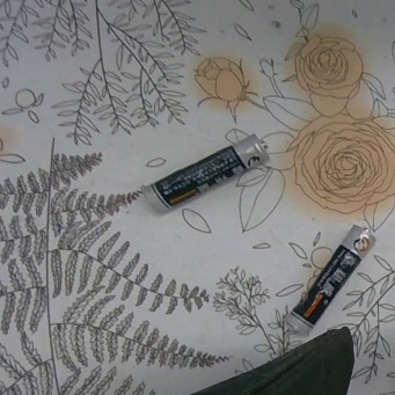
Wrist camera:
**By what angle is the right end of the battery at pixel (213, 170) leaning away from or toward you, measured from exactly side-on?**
Toward me by 6°

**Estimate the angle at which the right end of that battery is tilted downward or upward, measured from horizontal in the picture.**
Upward by 26°

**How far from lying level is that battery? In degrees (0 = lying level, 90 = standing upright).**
0°

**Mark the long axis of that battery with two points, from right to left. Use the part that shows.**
(266, 144) and (156, 198)

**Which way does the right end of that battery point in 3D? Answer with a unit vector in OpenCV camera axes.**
x=0.85, y=-0.50, z=-0.15

